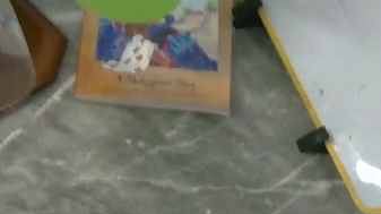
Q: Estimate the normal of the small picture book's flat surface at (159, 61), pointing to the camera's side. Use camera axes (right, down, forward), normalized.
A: (-0.10, -0.54, -0.83)
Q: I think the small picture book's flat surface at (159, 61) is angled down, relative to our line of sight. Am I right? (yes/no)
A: No.
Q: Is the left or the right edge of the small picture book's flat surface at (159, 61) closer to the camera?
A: Right.
